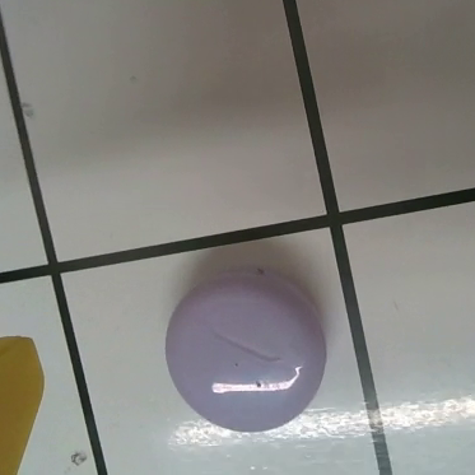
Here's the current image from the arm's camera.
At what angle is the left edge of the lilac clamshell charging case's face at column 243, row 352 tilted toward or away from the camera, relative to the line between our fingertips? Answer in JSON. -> {"direction": "away", "degrees": 5}
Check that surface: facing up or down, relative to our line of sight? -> Down.
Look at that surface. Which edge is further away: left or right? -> Left.
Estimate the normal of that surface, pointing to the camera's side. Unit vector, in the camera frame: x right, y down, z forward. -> x=-0.14, y=0.28, z=-0.95
